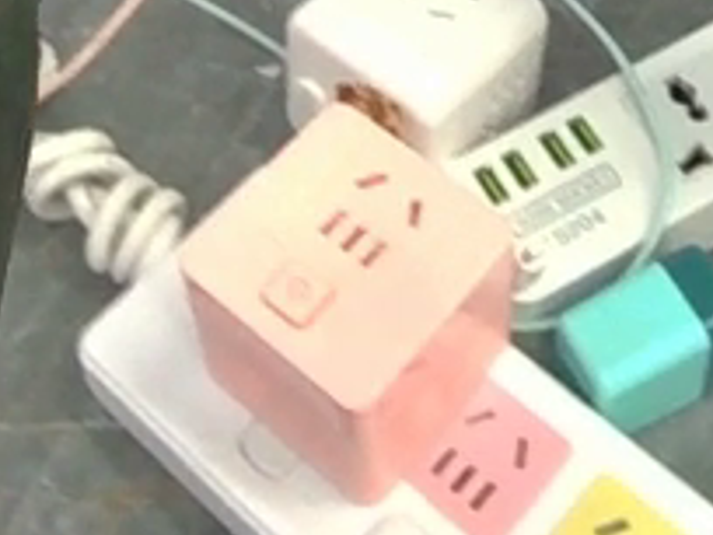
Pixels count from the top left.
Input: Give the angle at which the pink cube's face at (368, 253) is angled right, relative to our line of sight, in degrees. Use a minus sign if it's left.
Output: -2
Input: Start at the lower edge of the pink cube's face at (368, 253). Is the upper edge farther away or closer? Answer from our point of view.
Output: farther away
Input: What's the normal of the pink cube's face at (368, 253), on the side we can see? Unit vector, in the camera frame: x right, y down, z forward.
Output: [-0.04, -0.45, -0.89]
